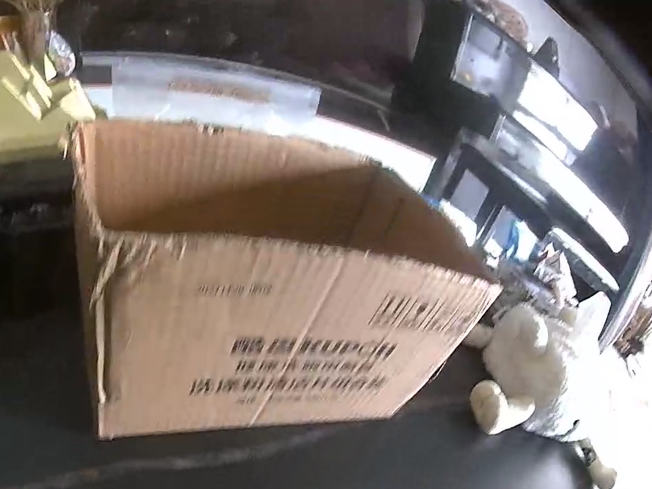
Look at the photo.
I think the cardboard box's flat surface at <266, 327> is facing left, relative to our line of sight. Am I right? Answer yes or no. no
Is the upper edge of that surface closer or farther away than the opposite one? closer
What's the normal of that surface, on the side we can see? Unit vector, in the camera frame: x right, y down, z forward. x=0.39, y=0.60, z=-0.70
